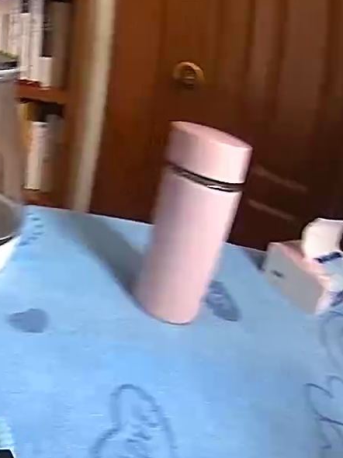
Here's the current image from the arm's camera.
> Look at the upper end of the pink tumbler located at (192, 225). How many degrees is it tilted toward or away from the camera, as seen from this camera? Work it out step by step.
Ends: upper (212, 128); lower (165, 321)
Axis, lower to upper (right, down, forward): (0.25, -0.91, -0.32)
Result: 18° toward
